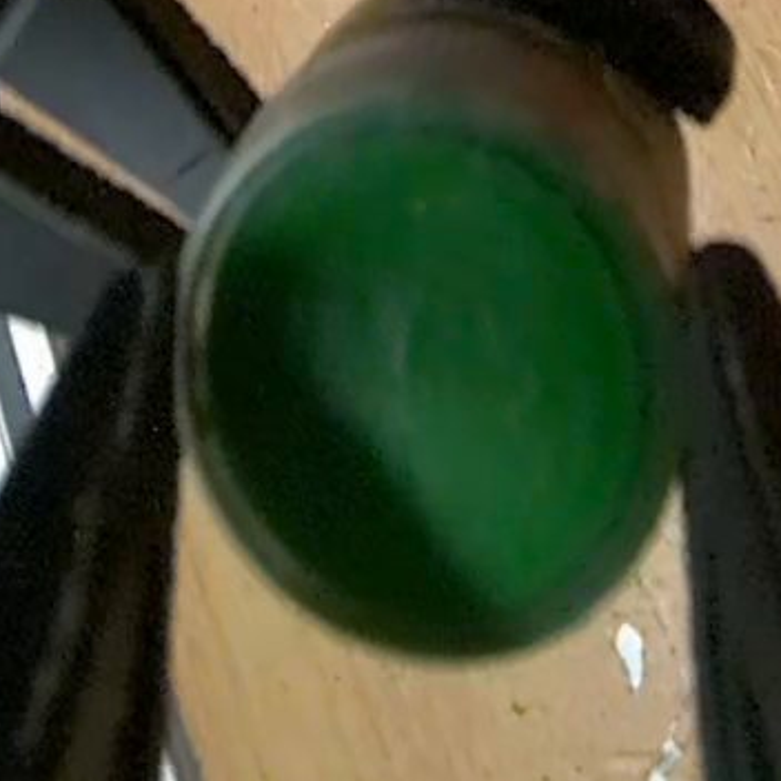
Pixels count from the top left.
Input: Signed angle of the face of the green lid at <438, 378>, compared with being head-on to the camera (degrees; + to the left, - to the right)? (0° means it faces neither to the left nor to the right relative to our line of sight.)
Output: 6
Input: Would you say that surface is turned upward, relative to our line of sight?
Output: No.
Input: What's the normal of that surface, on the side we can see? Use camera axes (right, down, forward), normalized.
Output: x=-0.13, y=0.44, z=-0.89
